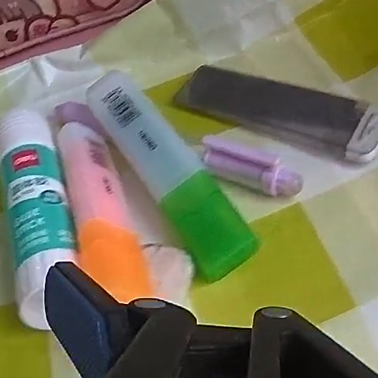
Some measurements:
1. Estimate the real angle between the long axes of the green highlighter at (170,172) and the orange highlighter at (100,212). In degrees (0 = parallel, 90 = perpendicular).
19°.
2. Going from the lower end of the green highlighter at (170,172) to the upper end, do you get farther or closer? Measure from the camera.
Farther.
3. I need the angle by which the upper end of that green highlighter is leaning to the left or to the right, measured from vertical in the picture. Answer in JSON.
{"direction": "left", "degrees": 38}
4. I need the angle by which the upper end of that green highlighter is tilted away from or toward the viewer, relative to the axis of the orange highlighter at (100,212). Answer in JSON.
{"direction": "toward", "degrees": 17}
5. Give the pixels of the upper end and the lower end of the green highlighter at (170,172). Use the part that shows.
(96,82) and (240,265)
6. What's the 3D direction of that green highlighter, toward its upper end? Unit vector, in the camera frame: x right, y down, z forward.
[-0.53, -0.65, 0.54]
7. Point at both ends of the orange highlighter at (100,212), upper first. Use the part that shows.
(73,119) and (124,305)
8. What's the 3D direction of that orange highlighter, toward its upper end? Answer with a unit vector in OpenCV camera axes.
[-0.30, -0.58, 0.76]
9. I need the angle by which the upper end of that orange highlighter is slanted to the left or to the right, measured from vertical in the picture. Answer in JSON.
{"direction": "left", "degrees": 15}
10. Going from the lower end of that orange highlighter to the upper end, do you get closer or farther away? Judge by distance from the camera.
Farther away.
